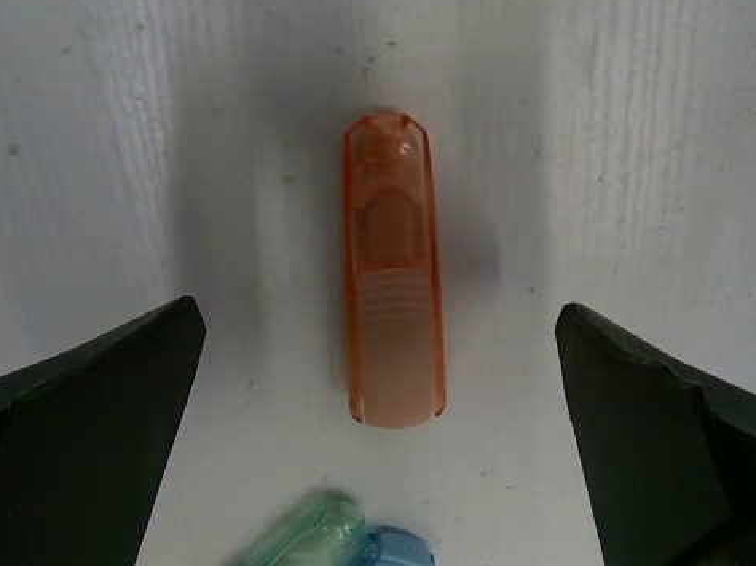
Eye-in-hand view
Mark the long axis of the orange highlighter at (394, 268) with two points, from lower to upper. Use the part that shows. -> (404, 427) and (385, 110)
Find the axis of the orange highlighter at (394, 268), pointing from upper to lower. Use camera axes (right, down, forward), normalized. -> x=0.06, y=0.92, z=0.39
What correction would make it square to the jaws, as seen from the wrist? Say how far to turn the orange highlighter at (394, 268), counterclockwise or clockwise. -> turn it CW by 4 degrees
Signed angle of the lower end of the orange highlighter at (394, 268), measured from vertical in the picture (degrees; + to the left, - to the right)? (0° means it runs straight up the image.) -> -3
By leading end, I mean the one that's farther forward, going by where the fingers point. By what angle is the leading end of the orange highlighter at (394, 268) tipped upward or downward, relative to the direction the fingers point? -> up by 59 degrees
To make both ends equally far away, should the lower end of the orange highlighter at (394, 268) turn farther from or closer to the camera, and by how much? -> turn it closer to the camera by 23 degrees
